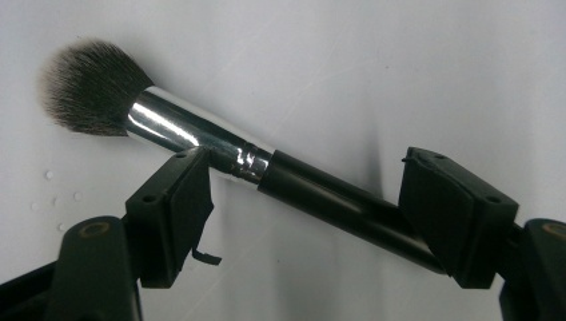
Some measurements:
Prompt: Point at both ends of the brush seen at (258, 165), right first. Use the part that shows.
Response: (448, 258) and (48, 63)

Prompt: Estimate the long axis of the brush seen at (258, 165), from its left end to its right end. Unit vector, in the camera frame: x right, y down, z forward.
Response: [0.90, 0.44, 0.00]

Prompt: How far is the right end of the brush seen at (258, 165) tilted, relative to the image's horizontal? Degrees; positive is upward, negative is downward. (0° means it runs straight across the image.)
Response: -26

